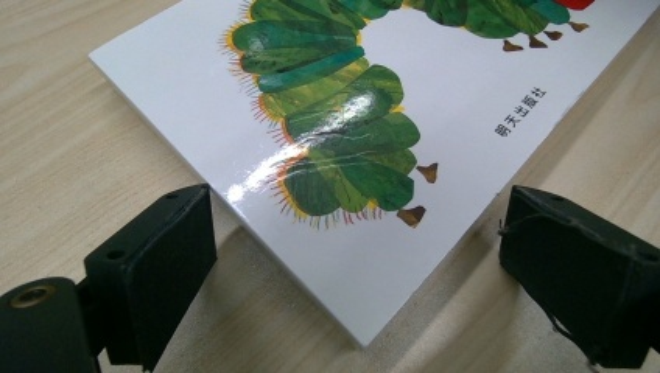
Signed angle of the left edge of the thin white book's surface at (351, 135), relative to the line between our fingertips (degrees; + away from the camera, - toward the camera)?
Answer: -1
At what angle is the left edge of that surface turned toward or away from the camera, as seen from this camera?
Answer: toward the camera by 5°
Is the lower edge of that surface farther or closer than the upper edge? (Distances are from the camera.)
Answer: closer
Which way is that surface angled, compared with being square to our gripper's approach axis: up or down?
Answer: up
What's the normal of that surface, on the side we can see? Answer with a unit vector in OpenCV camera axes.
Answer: x=0.03, y=-0.41, z=-0.91
